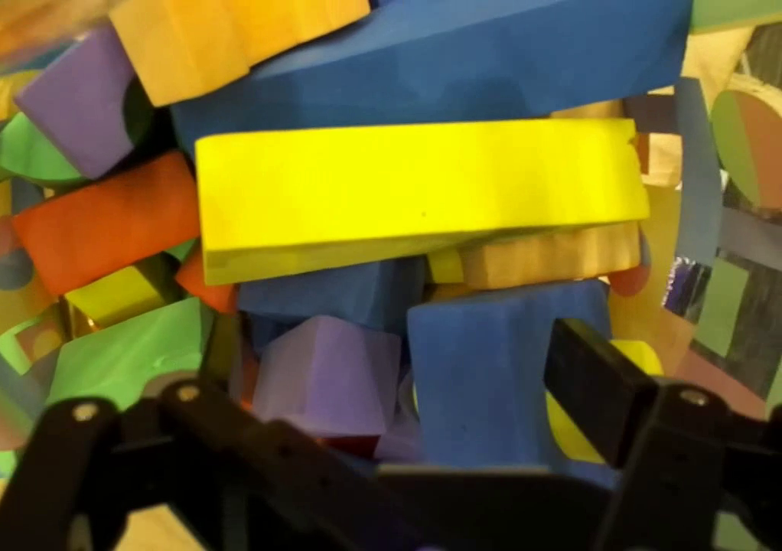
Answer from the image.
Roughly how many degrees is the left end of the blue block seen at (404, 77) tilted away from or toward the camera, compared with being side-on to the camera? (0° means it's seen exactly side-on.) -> toward by 6 deg
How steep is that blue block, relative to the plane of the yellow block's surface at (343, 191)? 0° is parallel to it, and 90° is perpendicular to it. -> 14 deg
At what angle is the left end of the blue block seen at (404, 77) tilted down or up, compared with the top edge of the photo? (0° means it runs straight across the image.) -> down by 7 deg
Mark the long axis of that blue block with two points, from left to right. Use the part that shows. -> (170, 105) and (687, 43)
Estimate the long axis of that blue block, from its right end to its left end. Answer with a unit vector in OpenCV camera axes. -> [-1.00, 0.08, -0.05]
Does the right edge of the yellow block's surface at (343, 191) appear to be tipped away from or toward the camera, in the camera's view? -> away
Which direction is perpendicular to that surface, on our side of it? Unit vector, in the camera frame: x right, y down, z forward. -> [0.28, -0.05, -0.96]
